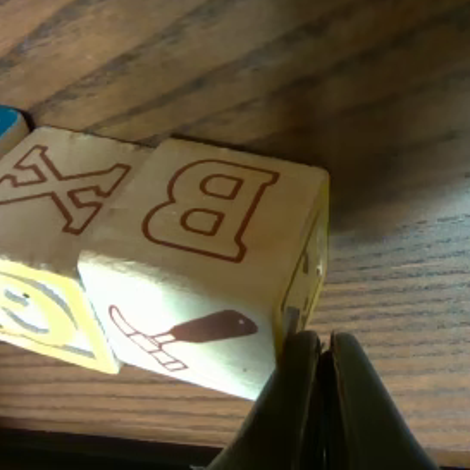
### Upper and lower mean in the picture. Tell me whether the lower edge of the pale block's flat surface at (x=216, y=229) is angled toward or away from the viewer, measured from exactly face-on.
toward

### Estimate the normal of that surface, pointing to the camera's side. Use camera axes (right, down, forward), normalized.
[-0.07, -0.64, -0.77]

